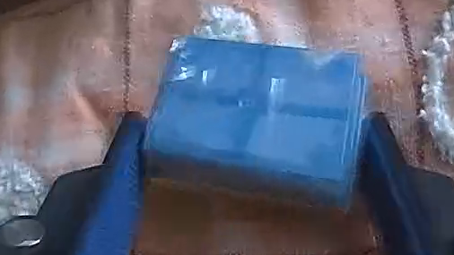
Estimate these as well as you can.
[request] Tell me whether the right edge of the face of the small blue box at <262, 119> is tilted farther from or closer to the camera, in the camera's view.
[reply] Closer.
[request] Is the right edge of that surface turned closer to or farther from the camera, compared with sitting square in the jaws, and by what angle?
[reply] Closer by 10°.
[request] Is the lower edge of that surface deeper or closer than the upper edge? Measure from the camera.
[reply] Closer.
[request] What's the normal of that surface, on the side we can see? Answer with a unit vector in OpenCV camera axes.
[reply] x=-0.21, y=-0.45, z=-0.87
